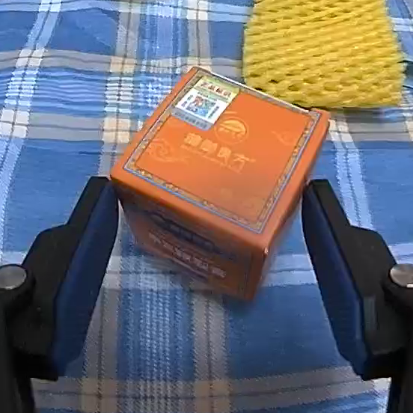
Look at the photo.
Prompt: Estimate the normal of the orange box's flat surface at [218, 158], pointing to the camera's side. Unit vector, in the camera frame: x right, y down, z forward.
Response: [-0.02, -0.38, -0.92]

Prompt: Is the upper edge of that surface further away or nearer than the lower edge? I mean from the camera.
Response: Further away

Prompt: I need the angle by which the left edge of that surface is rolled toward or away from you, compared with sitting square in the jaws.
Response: Away by 1 degree

